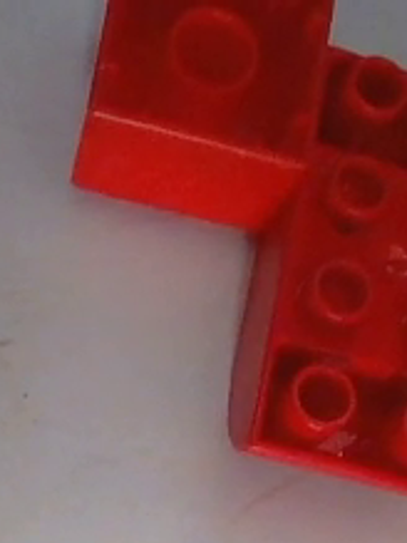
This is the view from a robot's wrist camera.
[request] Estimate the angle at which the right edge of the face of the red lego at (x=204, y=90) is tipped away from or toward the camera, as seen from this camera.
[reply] 19 degrees away
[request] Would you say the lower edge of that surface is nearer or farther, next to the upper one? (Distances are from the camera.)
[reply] nearer
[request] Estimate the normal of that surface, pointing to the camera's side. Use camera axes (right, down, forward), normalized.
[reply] (0.27, -0.45, -0.85)
